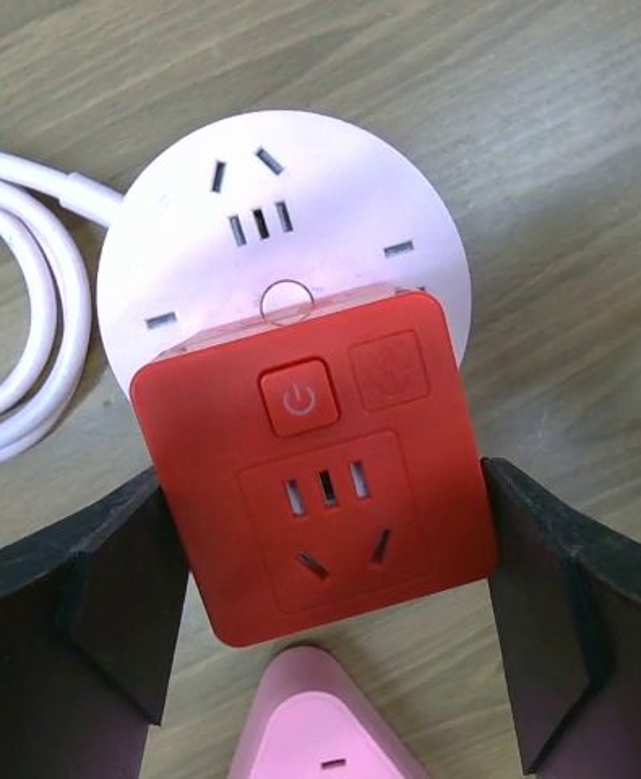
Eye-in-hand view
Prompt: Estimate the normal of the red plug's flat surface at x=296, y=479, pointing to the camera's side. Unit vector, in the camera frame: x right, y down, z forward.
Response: x=-0.02, y=0.16, z=-0.99

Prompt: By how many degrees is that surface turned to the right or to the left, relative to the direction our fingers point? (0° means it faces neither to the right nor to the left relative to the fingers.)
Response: Right by 4°

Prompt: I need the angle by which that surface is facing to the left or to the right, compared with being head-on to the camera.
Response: Left by 3°

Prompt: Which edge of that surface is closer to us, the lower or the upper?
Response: Upper

